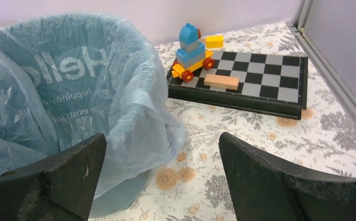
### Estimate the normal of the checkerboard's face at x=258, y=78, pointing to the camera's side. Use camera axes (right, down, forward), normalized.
x=-0.16, y=-0.60, z=-0.78

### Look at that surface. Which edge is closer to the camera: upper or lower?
lower

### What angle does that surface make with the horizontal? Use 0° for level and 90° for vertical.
0 degrees

